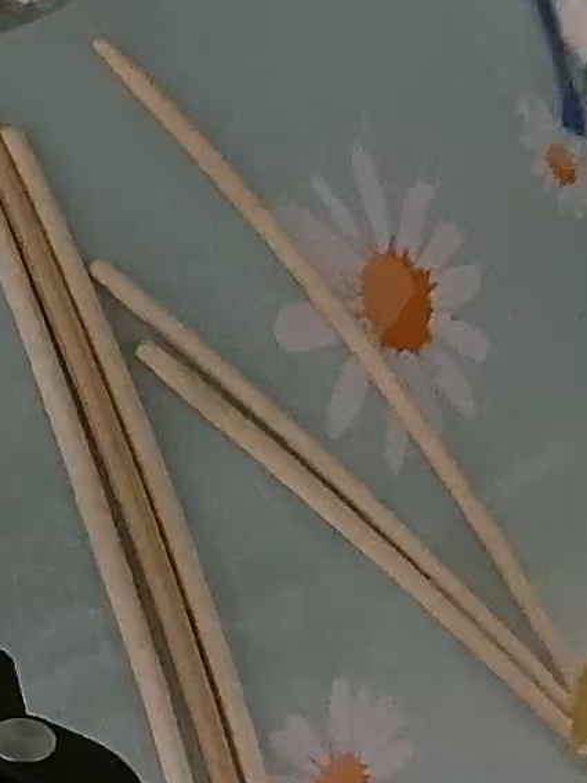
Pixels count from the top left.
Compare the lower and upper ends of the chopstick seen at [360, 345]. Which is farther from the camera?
The lower end

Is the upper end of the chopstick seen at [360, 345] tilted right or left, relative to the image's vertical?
Left

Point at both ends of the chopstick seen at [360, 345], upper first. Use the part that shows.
[96, 41] and [572, 682]

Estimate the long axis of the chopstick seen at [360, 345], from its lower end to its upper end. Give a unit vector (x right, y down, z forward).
[-0.61, -0.74, -0.27]

